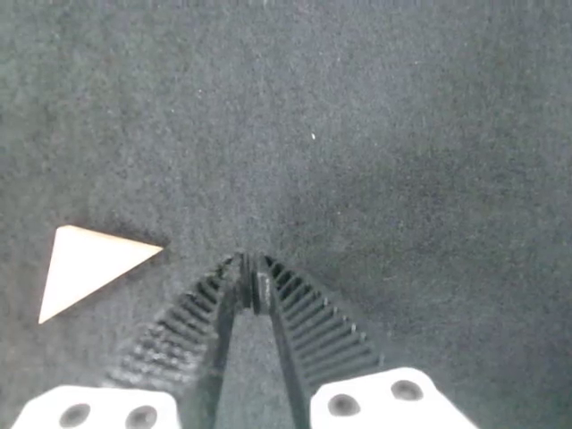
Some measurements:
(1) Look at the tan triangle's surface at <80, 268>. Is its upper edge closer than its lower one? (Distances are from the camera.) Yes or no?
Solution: Yes
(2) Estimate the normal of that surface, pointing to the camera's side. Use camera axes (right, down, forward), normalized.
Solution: x=0.03, y=0.08, z=-1.00
